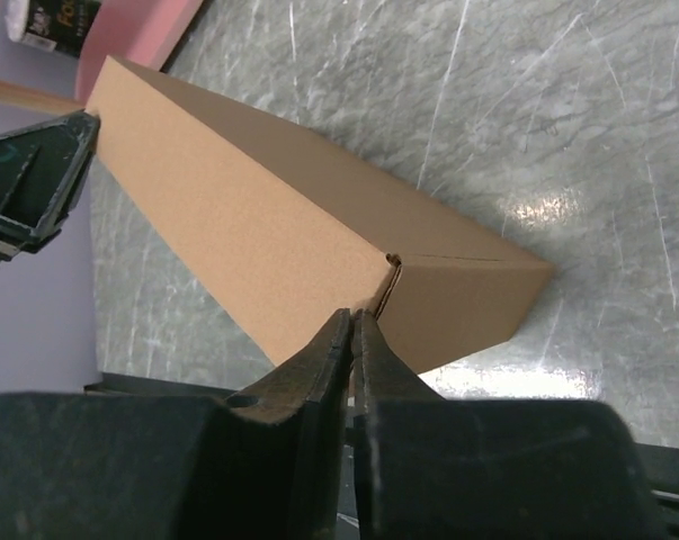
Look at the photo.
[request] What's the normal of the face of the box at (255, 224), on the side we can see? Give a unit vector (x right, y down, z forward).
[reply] [-0.63, -0.06, -0.77]
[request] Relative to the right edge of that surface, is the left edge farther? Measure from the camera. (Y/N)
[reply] Y
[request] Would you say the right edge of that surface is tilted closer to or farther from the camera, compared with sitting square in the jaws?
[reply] closer
